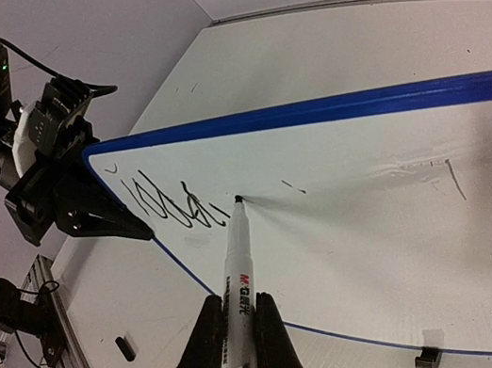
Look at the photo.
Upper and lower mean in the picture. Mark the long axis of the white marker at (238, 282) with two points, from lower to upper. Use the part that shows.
(236, 367) and (240, 196)
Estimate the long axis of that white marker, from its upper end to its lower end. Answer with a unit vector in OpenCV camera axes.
(0.00, 0.50, -0.86)
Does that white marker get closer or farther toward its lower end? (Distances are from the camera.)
Closer.
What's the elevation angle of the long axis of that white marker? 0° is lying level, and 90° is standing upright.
21 degrees.
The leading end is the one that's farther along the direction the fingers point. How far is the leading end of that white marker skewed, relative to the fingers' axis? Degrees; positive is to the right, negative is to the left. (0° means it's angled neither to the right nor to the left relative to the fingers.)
1
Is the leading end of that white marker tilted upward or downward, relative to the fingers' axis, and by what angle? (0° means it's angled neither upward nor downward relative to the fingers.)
Down by 3 degrees.
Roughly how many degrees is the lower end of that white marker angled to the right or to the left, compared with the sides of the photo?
Left by 1 degree.
